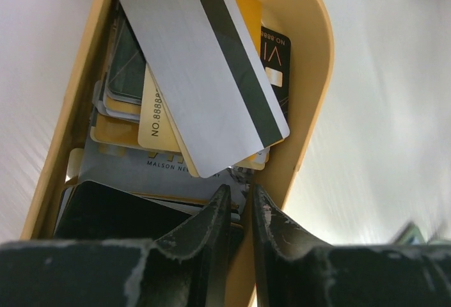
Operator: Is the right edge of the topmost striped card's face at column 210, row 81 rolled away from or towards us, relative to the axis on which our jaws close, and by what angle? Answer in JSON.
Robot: {"direction": "away", "degrees": 23}
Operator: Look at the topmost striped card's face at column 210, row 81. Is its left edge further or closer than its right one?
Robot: closer
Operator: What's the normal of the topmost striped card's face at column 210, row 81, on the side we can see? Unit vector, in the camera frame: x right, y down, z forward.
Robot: [0.33, 0.04, -0.94]
